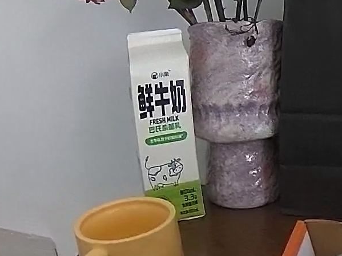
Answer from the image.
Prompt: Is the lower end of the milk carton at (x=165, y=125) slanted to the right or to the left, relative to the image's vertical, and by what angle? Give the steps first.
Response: Ends: lower (x=177, y=221); upper (x=159, y=29)
Result: Right by 5°.

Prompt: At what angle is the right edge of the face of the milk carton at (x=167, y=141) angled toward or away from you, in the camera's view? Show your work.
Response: Normal (right, down, forward): [0.15, 0.15, -0.98]
Result: Away by 8°.

